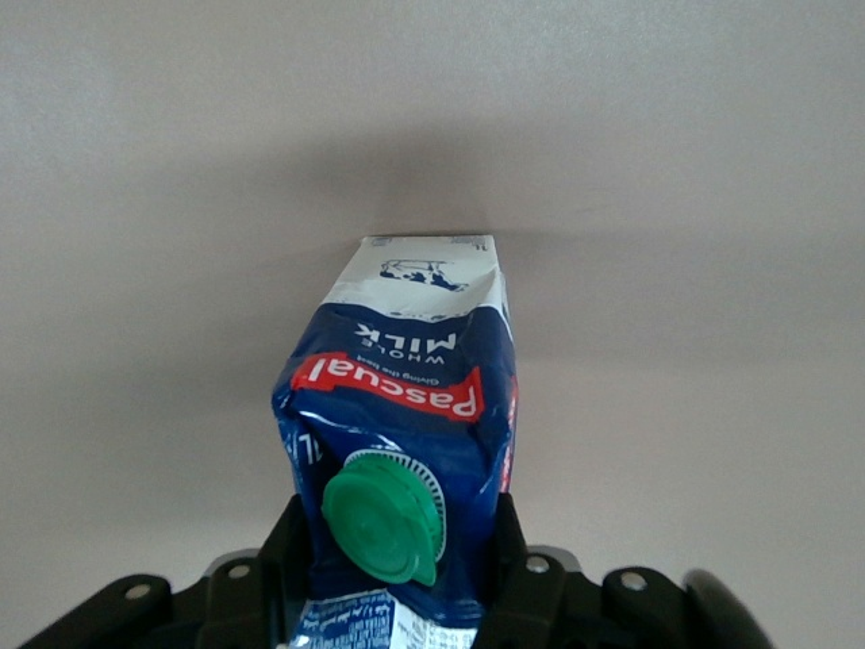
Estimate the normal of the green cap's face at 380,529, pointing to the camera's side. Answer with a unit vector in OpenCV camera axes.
(-0.32, 0.30, -0.90)

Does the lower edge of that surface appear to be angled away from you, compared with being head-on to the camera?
Yes

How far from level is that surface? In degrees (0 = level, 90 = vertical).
15 degrees

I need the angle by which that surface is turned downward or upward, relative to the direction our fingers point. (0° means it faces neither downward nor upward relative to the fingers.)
Down by 12 degrees

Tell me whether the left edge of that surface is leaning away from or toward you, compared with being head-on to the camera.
Away

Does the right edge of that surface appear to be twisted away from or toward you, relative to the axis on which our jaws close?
Toward

